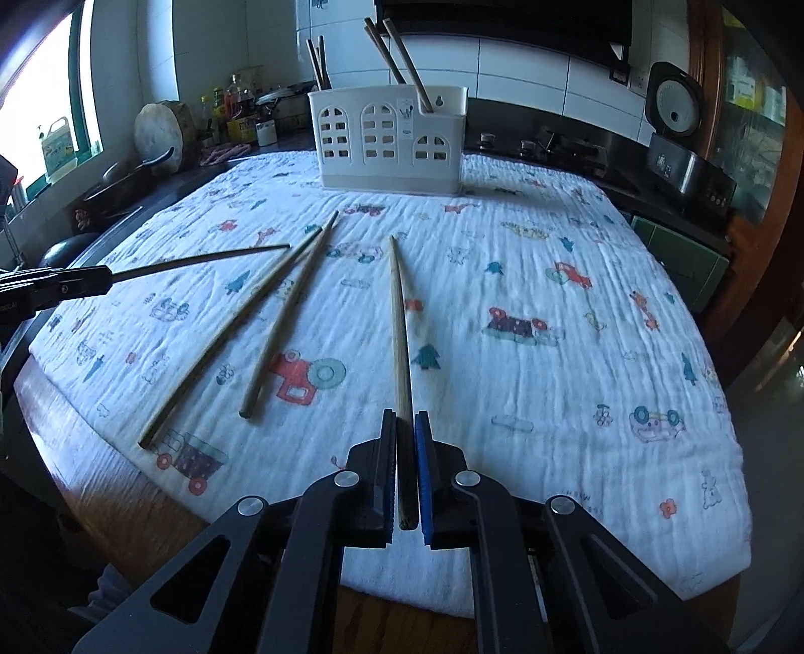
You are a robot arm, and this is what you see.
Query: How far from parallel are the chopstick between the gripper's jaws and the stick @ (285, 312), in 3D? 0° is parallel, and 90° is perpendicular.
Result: 12 degrees
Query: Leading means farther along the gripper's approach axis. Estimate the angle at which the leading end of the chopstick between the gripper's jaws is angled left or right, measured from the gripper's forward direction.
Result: 2 degrees left
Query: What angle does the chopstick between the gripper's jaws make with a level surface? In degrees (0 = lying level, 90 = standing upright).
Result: 9 degrees
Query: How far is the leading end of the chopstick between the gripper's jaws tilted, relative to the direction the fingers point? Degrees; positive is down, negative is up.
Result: -24
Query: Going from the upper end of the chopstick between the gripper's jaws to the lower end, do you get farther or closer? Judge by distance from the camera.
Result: closer
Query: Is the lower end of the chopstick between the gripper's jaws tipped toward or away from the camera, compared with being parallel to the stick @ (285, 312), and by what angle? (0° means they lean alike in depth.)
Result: 10 degrees toward
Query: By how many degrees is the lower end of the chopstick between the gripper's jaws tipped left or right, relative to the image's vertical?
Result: 3 degrees right
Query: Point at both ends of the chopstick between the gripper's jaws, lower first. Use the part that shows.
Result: (411, 529) and (393, 236)
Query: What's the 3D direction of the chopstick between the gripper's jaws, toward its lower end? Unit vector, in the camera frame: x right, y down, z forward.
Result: (0.04, 0.58, -0.81)
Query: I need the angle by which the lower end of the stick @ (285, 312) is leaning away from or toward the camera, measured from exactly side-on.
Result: 48 degrees toward
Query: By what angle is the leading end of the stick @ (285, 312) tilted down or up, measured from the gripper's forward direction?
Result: 34 degrees up
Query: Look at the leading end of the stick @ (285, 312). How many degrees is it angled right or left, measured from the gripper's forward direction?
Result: 5 degrees right
